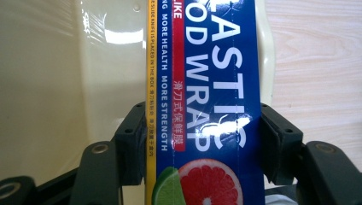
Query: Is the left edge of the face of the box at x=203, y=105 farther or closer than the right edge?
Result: closer
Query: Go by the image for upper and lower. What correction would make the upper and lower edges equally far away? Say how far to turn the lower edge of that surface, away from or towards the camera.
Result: turn it away from the camera by 7 deg
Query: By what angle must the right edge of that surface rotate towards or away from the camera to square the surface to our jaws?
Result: turn it towards the camera by 5 deg
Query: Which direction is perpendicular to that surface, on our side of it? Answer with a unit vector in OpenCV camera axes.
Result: x=0.09, y=-0.13, z=-0.99
